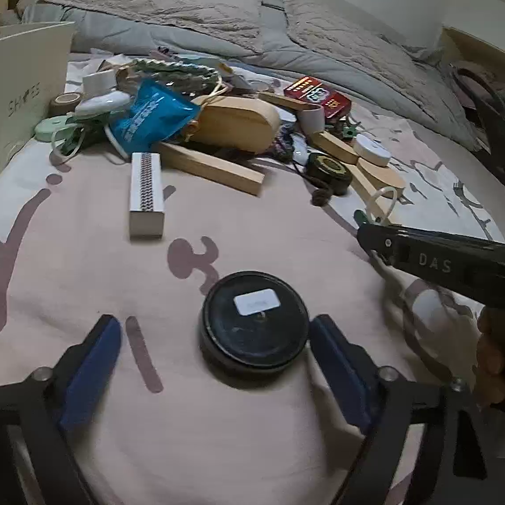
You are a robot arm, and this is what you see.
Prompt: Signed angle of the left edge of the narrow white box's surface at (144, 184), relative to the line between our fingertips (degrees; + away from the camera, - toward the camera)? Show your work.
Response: Normal (right, down, forward): x=0.34, y=-0.65, z=-0.68
Line between the fingertips: x=0.99, y=0.00, z=0.16
Result: -13

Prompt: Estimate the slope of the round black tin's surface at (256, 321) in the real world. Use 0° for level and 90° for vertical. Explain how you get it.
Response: Normal (right, down, forward): x=0.24, y=-0.62, z=-0.75
Up: x=0.28, y=-0.64, z=-0.72
Result: 3°.

